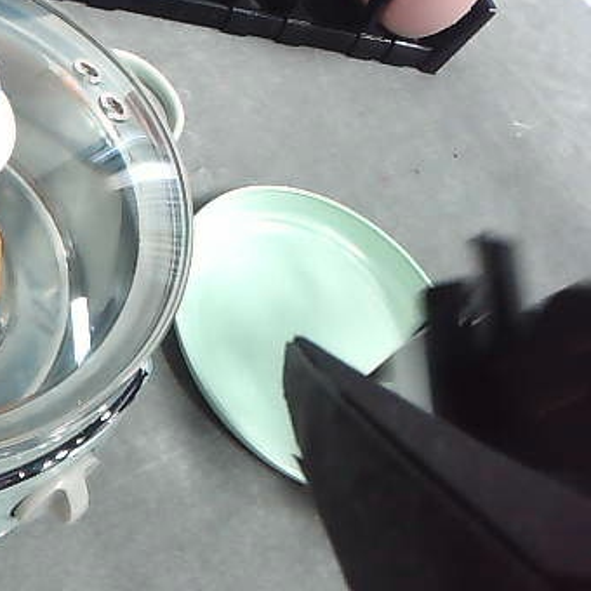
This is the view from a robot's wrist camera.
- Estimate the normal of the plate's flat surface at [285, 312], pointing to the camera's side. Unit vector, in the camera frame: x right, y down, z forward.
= [0.52, -0.46, -0.72]
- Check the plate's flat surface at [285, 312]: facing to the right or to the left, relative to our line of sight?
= right
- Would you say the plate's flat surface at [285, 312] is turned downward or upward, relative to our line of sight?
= up
